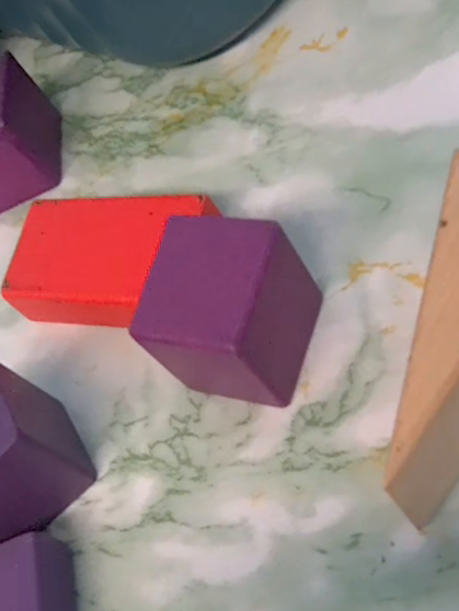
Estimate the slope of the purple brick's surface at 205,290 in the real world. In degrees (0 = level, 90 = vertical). 1°.
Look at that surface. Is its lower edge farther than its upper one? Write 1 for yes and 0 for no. 0
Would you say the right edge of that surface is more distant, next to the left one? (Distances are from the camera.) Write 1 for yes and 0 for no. 0
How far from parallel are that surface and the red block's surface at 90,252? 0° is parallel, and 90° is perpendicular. 3°.
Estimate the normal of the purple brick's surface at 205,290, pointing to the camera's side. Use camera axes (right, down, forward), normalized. x=-0.42, y=-0.49, z=-0.76
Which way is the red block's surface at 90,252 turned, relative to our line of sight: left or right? Left.
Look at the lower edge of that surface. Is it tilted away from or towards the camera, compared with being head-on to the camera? Towards.
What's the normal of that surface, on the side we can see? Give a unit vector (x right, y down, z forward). x=-0.40, y=-0.45, z=-0.79
